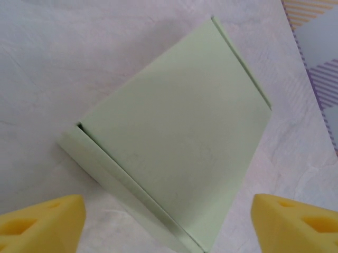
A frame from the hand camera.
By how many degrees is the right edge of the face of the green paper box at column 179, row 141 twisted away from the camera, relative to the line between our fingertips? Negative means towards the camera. 33
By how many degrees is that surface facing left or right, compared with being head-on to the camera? right by 37 degrees
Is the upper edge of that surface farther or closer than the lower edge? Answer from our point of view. farther
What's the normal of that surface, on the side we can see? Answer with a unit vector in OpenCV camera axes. x=0.56, y=-0.21, z=-0.80
